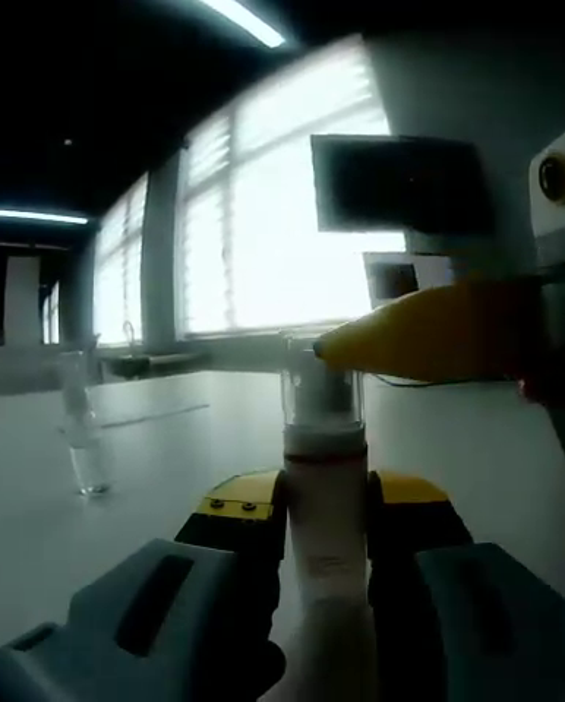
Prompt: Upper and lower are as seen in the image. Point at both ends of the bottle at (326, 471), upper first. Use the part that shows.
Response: (318, 333) and (332, 605)

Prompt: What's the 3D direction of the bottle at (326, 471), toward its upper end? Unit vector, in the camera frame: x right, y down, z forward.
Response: [-0.05, -1.00, 0.09]

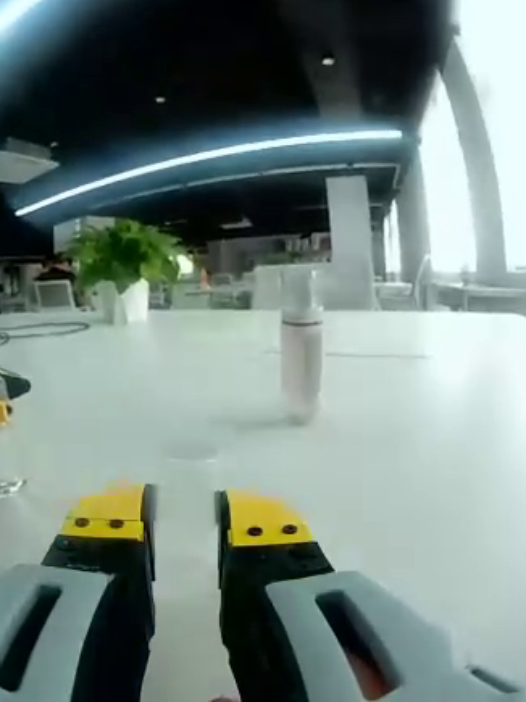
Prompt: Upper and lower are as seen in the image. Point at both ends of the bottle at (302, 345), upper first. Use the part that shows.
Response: (299, 268) and (300, 422)

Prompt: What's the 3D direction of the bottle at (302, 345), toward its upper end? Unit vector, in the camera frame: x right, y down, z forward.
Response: [-0.03, -0.97, -0.24]

